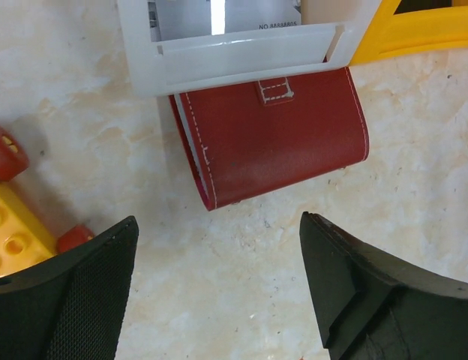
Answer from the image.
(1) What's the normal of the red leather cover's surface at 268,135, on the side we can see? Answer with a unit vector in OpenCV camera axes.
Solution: (0.30, -0.03, -0.95)
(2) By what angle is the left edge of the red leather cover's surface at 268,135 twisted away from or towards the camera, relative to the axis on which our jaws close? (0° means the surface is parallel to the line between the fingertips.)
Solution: 16 degrees towards the camera
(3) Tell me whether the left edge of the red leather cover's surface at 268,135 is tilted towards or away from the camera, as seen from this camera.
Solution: Towards the camera
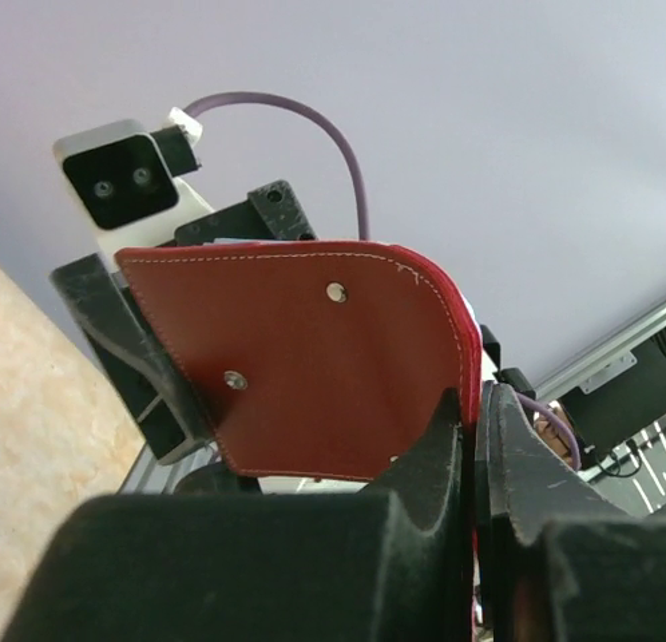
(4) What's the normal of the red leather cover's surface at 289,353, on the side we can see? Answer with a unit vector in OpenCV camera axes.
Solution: (-0.51, 0.52, -0.68)
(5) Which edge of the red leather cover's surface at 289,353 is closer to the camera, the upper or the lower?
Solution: The upper edge
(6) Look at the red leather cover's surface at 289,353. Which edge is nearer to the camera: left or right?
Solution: The right edge
